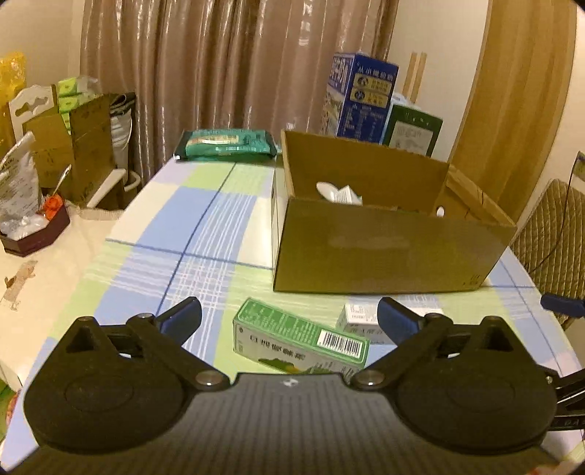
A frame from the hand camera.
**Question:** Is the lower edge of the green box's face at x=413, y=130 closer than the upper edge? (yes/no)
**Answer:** No.

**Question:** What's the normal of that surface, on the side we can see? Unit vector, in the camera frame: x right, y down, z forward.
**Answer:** x=0.01, y=0.61, z=-0.79

